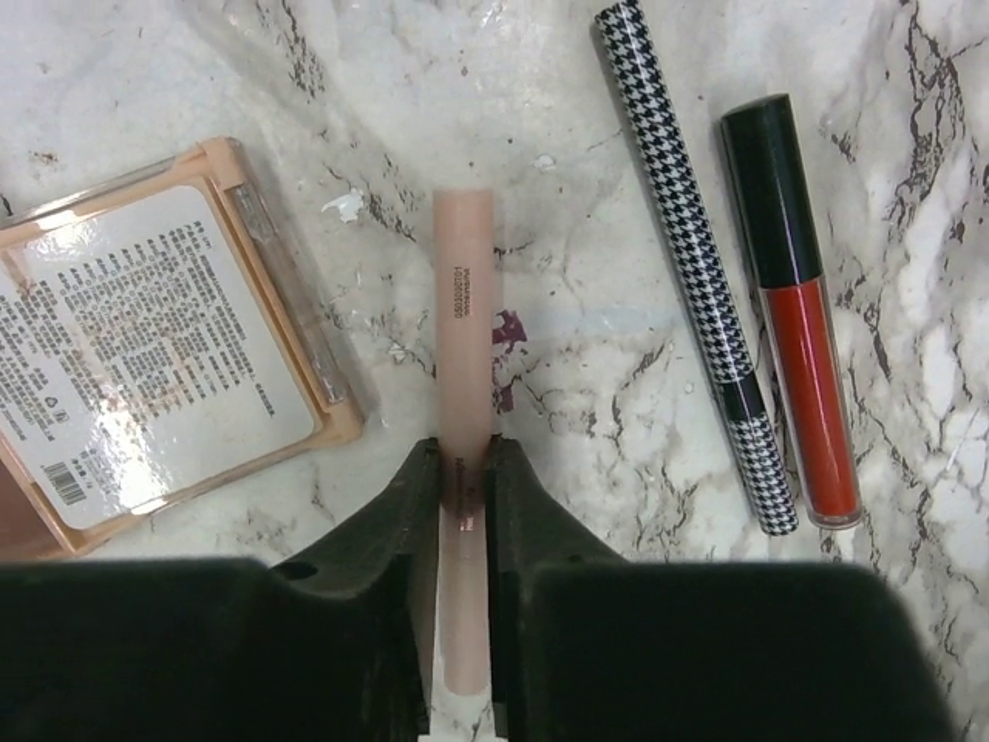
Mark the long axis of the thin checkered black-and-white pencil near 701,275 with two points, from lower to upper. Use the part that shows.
782,534 and 615,5

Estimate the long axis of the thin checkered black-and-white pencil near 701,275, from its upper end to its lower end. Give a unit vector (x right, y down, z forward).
[0.39, 0.88, 0.26]

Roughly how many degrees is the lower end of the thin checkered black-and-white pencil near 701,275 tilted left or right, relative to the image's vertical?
Right by 18°.

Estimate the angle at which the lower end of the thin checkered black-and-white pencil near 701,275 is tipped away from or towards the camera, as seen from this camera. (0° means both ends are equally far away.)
Away from the camera by 17°.

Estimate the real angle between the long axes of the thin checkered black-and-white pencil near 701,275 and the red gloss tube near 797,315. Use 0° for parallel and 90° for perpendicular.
3°.

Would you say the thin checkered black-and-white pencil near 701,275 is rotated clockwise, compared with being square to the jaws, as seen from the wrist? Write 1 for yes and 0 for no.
0

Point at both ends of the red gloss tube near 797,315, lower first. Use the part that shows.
841,527 and 750,103

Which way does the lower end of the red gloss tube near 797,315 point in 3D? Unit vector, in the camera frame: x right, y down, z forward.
[0.34, 0.90, 0.27]

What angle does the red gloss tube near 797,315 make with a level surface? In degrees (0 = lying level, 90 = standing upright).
1°.

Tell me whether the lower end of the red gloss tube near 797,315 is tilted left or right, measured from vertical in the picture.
Right.

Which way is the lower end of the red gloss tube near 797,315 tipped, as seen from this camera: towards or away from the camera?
Away from the camera.

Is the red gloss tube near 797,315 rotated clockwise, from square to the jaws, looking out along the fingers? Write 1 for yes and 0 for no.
0

